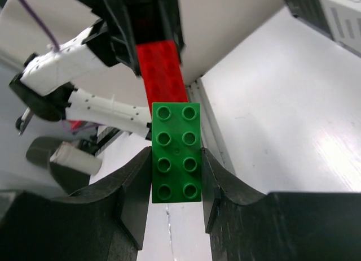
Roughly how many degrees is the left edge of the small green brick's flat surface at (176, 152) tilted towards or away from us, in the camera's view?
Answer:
1 deg towards us.
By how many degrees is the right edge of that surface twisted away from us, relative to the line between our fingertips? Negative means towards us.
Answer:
3
